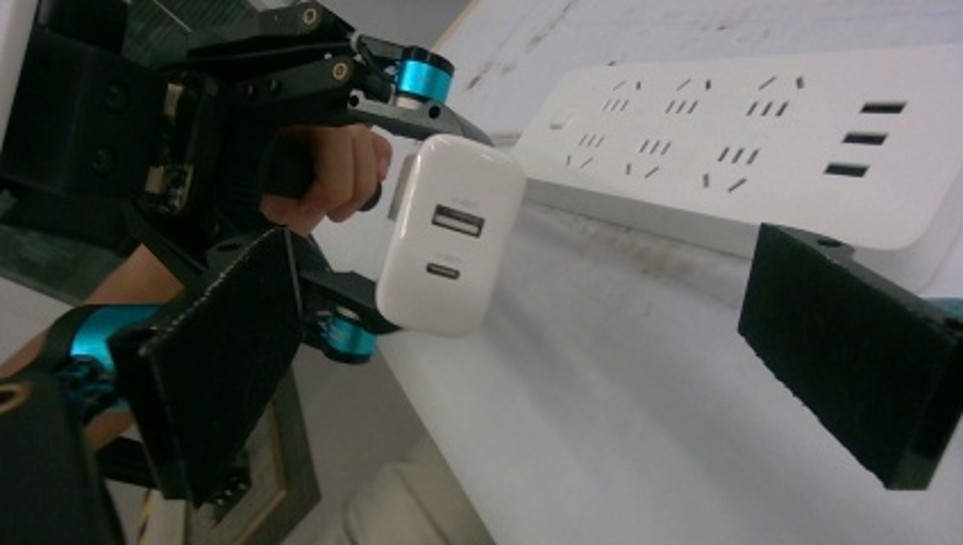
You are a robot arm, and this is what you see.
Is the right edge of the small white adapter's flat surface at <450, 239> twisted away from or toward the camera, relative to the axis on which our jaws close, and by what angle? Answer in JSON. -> {"direction": "away", "degrees": 6}
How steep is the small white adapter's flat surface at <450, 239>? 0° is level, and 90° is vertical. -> 65 deg
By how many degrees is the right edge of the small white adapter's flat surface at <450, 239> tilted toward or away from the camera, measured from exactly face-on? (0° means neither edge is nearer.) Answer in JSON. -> {"direction": "away", "degrees": 3}
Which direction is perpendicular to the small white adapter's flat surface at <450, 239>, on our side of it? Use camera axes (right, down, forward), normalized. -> (0.11, 0.19, -0.97)
